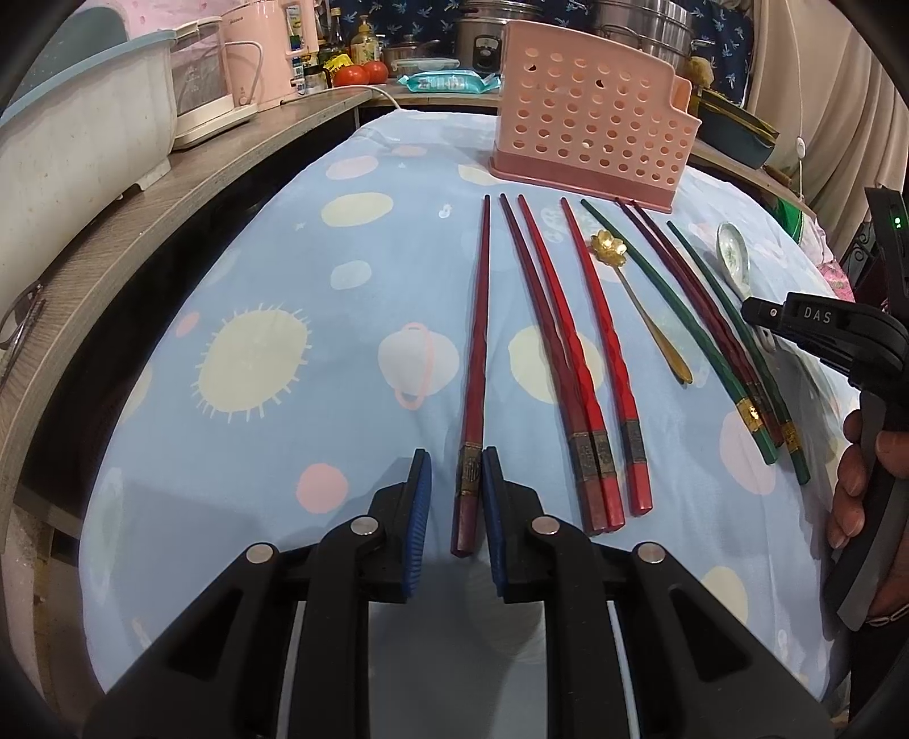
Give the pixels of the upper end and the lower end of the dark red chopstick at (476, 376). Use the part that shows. (487, 195) and (461, 557)
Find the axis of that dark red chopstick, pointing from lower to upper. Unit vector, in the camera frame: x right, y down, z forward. x=0.10, y=-0.81, z=0.58
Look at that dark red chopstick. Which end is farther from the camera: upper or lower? Upper.
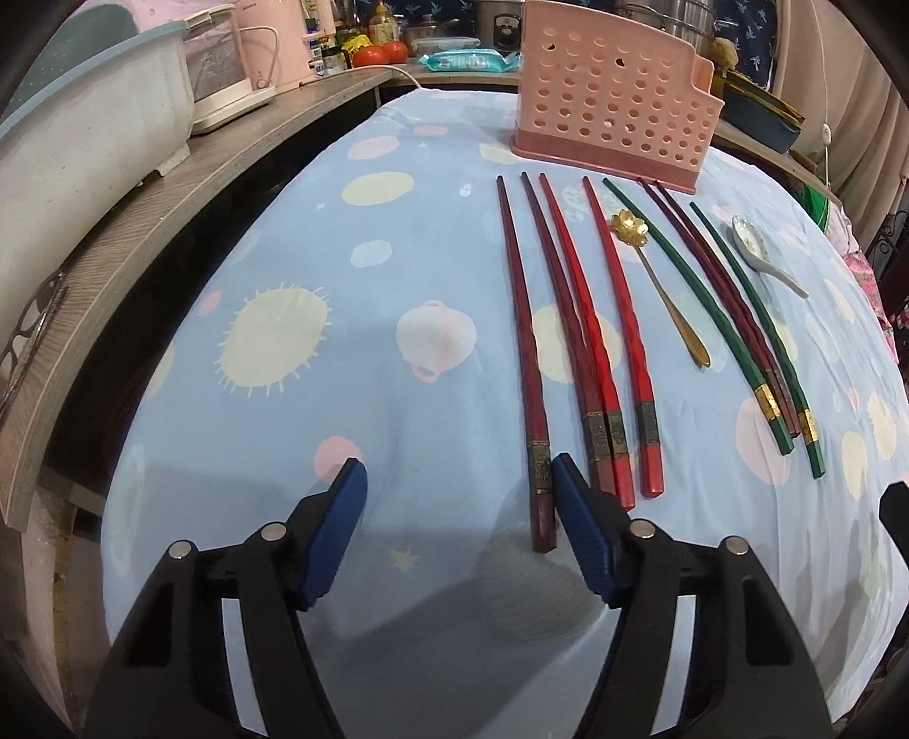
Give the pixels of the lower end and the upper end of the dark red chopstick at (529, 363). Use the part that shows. (544, 552) and (498, 176)
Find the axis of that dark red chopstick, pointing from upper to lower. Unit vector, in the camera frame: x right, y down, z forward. x=-0.01, y=0.85, z=-0.52
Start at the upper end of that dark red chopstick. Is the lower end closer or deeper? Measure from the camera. Closer.
